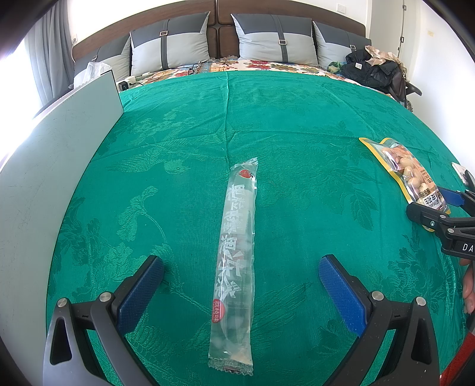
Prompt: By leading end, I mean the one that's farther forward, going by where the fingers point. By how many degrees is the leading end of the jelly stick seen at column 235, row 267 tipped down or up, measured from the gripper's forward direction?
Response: up by 41 deg

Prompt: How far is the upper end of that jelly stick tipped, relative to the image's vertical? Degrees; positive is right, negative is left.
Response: 4

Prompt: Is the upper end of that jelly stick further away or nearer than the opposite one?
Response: further away

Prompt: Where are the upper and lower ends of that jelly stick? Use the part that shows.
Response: column 243, row 157 and column 228, row 374

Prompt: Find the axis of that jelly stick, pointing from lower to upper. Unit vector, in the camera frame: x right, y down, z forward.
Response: x=0.07, y=-0.79, z=0.61

